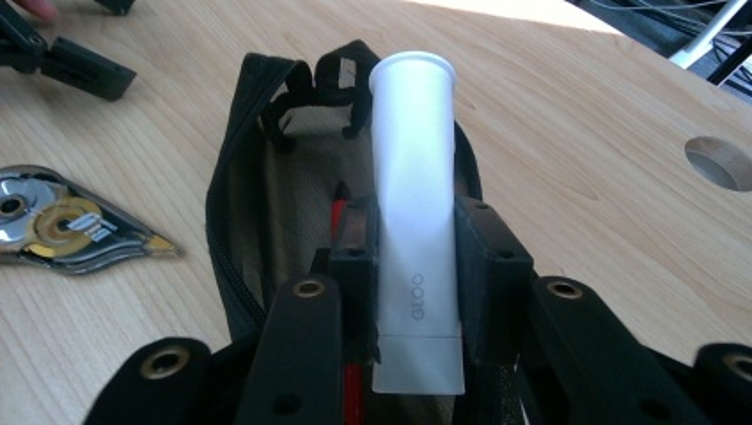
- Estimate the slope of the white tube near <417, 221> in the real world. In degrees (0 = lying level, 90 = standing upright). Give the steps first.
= Ends: upper <412, 51>; lower <421, 393>
Axis, lower to upper (right, down, forward): x=0.00, y=-0.96, z=0.28
Up: x=0.11, y=-0.54, z=-0.84
Result: 16°
